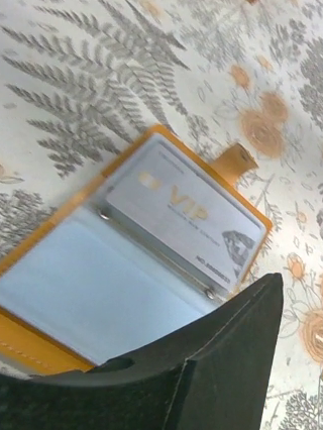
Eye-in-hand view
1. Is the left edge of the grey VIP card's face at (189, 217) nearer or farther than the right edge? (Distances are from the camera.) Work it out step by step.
Normal (right, down, forward): [0.42, -0.40, -0.82]
Result: nearer
